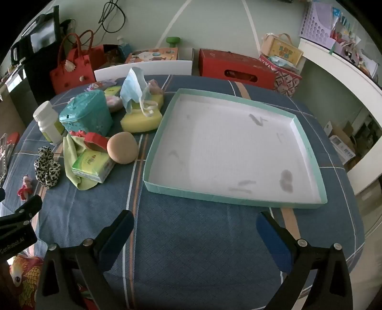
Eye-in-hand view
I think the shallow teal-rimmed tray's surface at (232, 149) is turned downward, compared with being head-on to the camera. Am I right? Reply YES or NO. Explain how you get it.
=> Normal (right, down, forward): [0.05, -0.60, -0.80]
Result: NO
